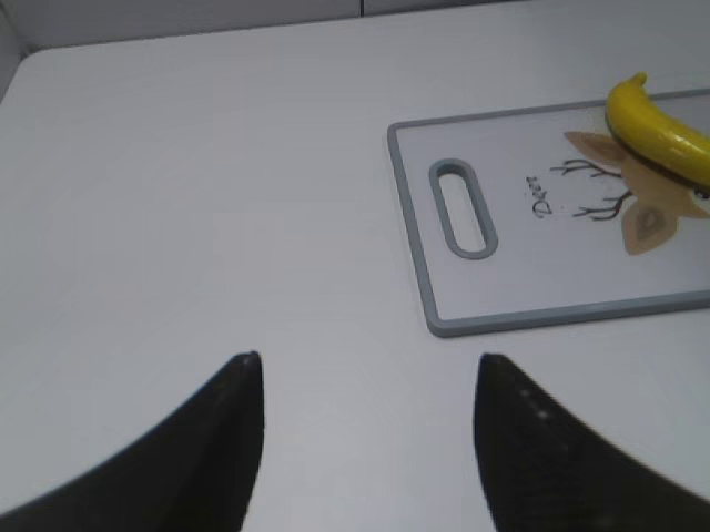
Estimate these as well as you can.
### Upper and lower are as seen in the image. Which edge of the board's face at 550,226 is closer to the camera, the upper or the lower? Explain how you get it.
Normal (right, down, forward): (-0.05, -0.59, -0.80)
Result: the lower edge

